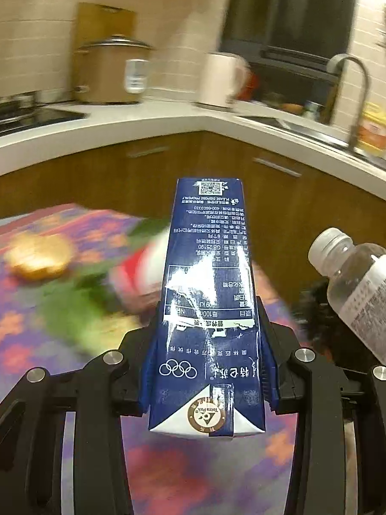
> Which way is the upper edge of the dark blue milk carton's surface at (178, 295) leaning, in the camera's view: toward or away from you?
away from me
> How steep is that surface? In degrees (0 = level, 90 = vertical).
15 degrees
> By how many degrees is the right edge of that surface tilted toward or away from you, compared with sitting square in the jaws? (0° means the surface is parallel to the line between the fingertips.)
1 degree away from me
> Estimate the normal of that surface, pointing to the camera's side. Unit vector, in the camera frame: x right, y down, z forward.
(-0.02, -0.59, -0.81)
